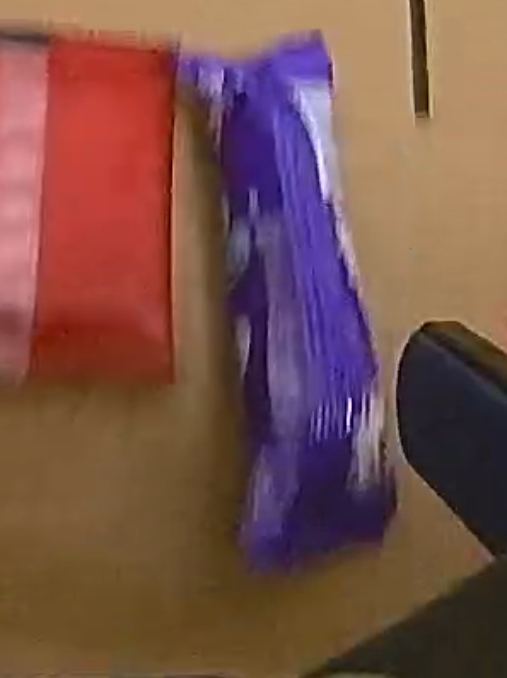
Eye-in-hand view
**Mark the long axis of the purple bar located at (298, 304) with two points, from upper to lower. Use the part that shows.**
(257, 42) and (331, 566)

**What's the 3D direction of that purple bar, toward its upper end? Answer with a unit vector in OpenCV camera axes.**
(-0.13, -0.96, 0.25)

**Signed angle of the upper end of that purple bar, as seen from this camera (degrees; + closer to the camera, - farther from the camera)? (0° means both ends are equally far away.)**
-17

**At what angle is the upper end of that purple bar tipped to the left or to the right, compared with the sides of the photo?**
left by 8 degrees

